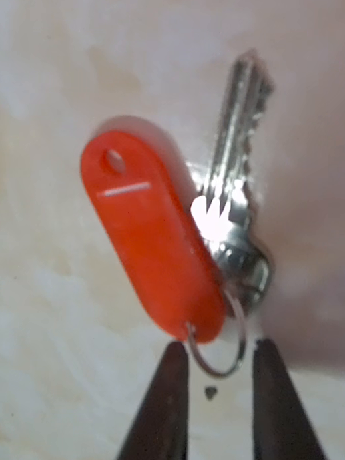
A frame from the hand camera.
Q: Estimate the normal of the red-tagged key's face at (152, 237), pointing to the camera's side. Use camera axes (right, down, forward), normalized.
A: x=-0.44, y=0.55, z=-0.72
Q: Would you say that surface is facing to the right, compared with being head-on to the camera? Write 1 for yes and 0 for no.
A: 0
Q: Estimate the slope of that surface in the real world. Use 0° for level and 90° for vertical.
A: 2°
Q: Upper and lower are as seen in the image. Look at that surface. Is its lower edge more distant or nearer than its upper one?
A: more distant
